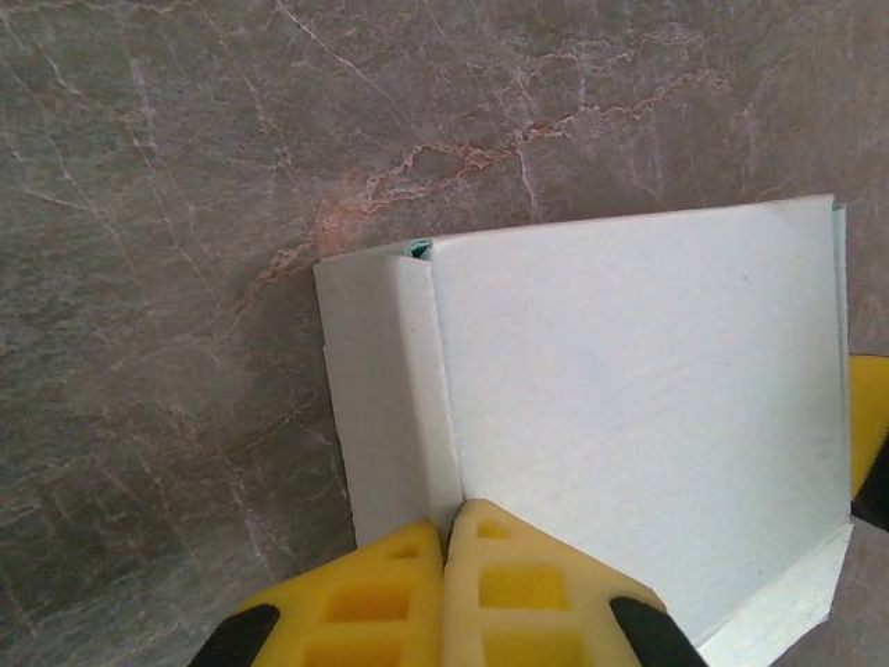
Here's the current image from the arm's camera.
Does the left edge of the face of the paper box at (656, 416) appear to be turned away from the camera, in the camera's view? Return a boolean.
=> False
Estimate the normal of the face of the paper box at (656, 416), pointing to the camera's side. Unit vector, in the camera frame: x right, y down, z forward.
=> [0.54, 0.04, -0.84]
